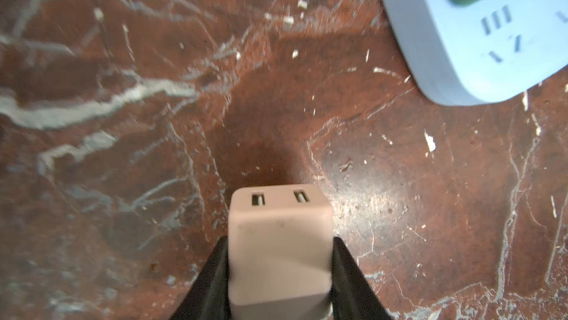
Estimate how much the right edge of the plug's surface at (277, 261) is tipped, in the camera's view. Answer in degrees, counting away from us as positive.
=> 6
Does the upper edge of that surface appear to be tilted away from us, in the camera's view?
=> nope
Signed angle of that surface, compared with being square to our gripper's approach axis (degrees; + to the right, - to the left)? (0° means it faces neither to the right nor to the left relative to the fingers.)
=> 7
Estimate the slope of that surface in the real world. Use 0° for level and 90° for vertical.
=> 1°
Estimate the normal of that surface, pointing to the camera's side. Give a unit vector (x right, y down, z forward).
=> (0.12, 0.17, -0.98)
